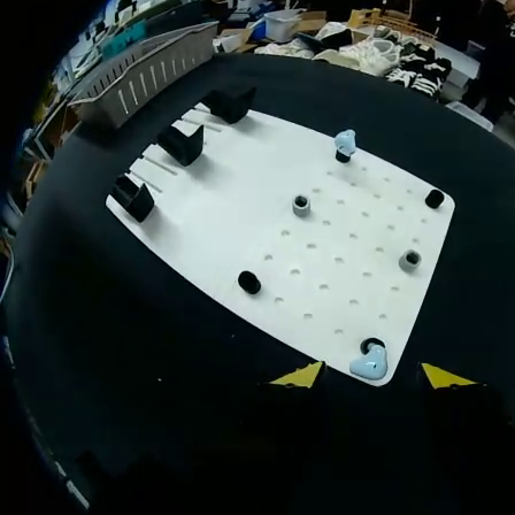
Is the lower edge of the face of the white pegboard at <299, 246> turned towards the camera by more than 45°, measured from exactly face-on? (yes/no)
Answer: No.
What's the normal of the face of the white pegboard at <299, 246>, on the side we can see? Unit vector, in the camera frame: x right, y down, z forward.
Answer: [-0.21, -0.37, -0.90]
